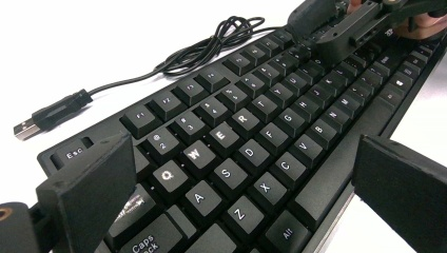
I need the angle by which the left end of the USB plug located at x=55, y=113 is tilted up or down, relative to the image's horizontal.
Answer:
29° down
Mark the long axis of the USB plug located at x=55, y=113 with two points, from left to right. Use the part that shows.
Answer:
x=15, y=135 and x=89, y=94
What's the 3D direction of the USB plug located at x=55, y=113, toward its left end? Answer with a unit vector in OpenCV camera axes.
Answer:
(-0.71, 0.58, -0.40)
